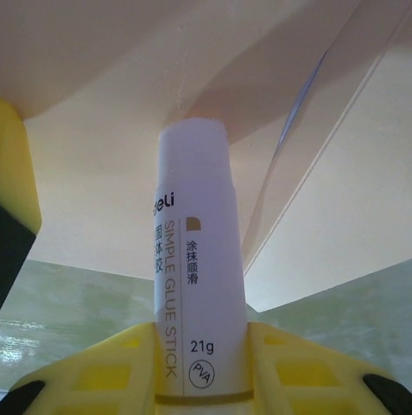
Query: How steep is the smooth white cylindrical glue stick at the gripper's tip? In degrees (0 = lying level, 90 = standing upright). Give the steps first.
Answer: Ends: lower (209, 396); upper (185, 119)
Axis, upper to lower (right, down, forward): x=0.09, y=0.93, z=-0.35
Up: x=0.01, y=0.69, z=-0.72
Result: 64 degrees.
